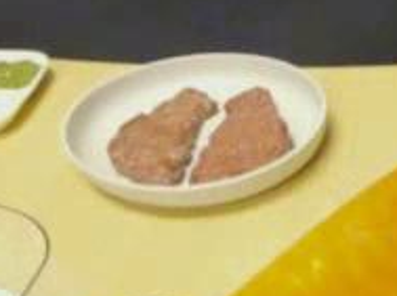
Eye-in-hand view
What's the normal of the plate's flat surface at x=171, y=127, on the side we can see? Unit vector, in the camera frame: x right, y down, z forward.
[-0.22, -0.80, -0.56]

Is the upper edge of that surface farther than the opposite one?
yes

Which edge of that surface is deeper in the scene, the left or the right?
the left edge

